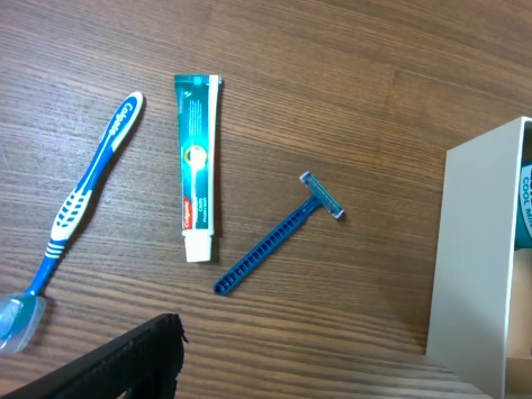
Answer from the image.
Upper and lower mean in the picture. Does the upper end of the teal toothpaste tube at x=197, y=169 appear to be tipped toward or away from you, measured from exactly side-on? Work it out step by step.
Ends: upper x=199, y=73; lower x=196, y=261
Axis, lower to upper (right, down, forward): [-0.02, -0.98, 0.22]
Result: Away
